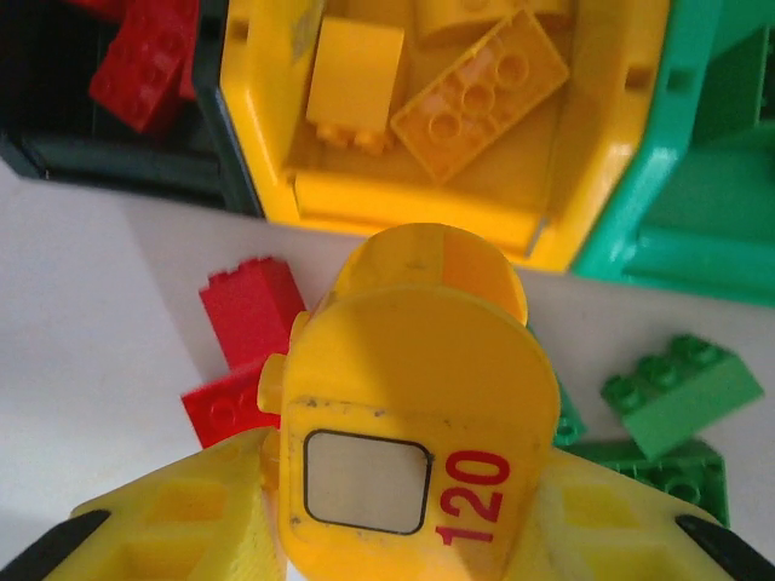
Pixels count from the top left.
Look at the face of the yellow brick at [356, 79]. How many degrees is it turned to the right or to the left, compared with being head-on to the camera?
11 deg left
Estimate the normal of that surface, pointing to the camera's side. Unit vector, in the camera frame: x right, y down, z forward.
x=-0.12, y=0.11, z=-0.99
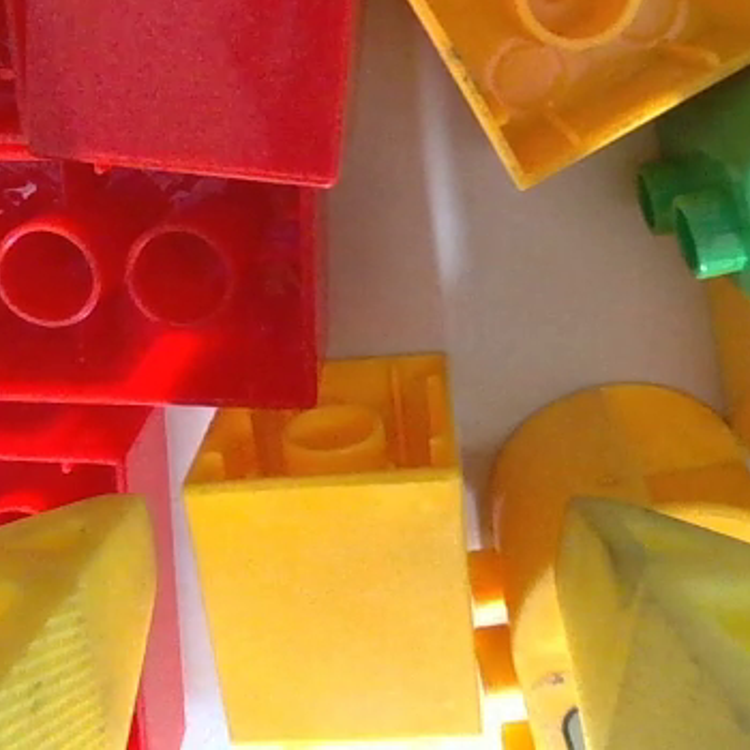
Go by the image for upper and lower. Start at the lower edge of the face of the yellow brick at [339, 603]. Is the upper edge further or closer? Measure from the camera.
Closer
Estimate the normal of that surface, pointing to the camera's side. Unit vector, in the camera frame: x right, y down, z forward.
x=-0.03, y=0.43, z=-0.90
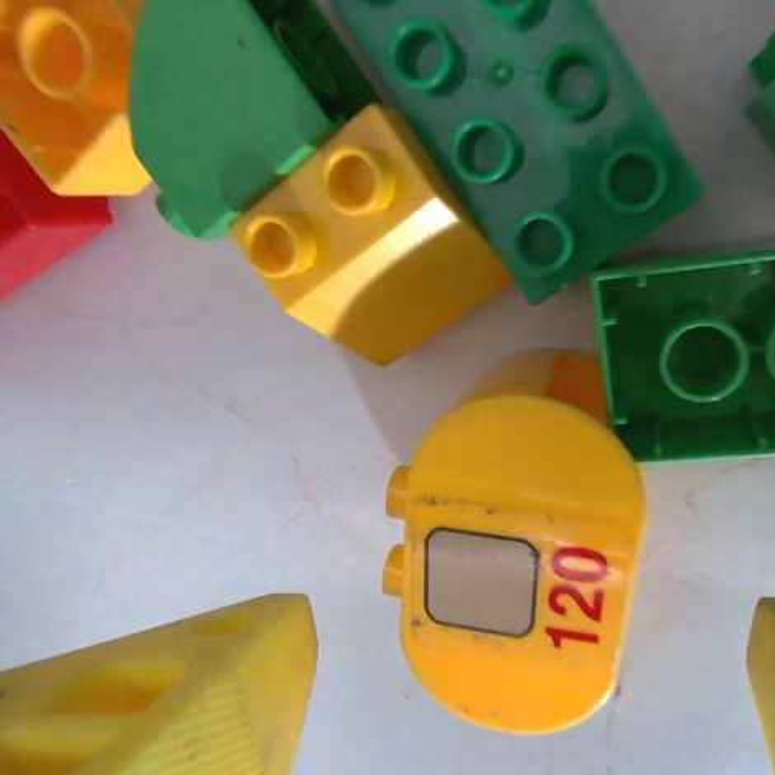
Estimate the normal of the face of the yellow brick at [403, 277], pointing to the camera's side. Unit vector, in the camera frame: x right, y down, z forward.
x=0.16, y=0.79, z=-0.60
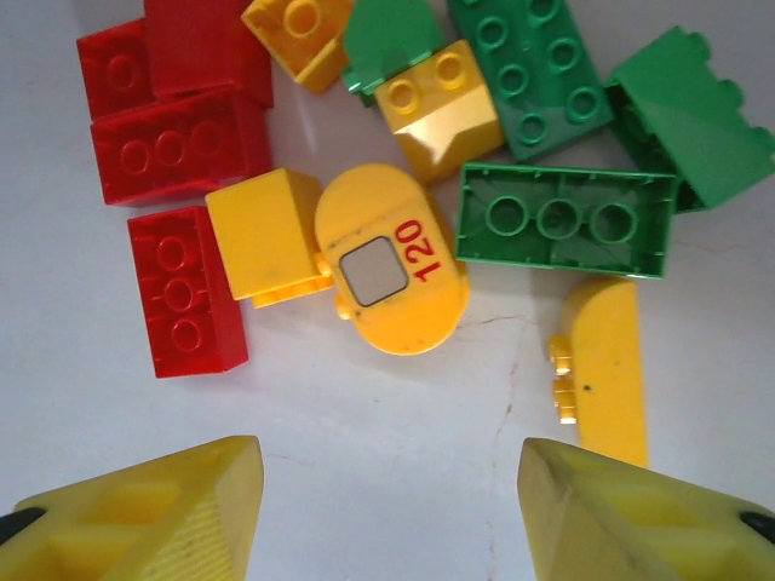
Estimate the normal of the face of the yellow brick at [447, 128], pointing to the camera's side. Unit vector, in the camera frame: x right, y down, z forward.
x=0.12, y=0.74, z=-0.67
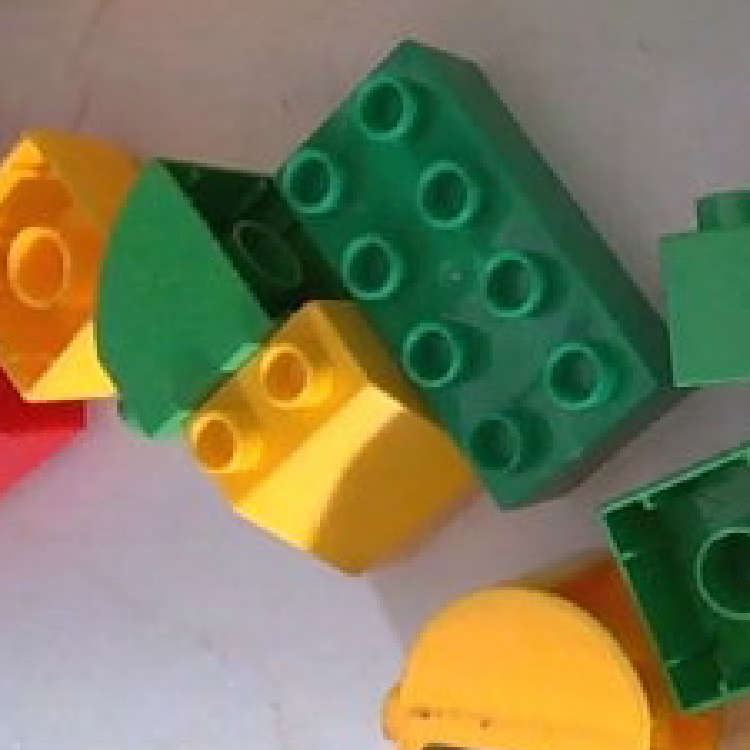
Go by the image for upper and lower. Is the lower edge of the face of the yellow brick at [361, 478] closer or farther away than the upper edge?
Farther away
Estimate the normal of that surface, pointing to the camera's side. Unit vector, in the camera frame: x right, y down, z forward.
x=0.02, y=0.60, z=-0.80
